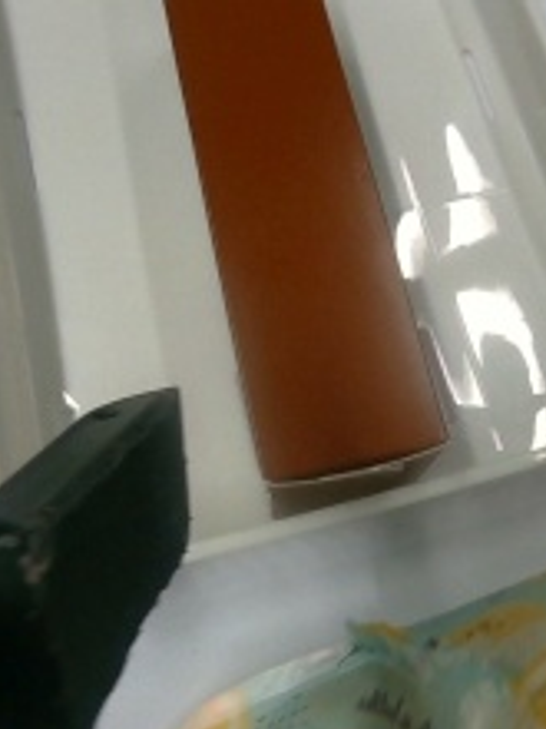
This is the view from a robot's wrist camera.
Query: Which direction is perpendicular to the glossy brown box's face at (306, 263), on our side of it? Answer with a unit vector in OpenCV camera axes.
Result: [-0.03, -0.34, -0.94]
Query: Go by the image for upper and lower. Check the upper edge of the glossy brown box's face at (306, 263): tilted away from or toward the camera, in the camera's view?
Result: Away from the camera
